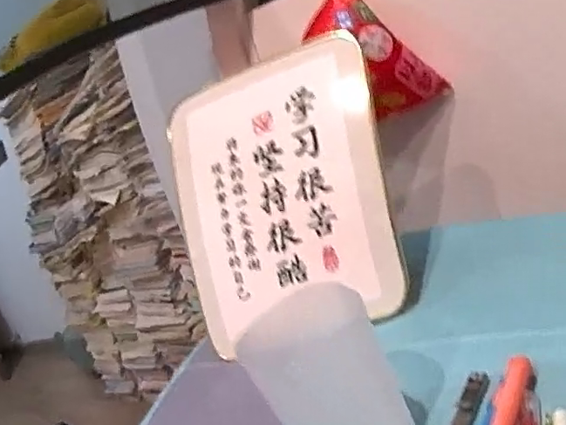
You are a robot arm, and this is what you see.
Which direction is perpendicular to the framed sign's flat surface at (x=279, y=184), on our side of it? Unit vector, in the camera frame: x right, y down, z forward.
[-0.41, -0.03, -0.91]
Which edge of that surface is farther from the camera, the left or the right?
The left edge.
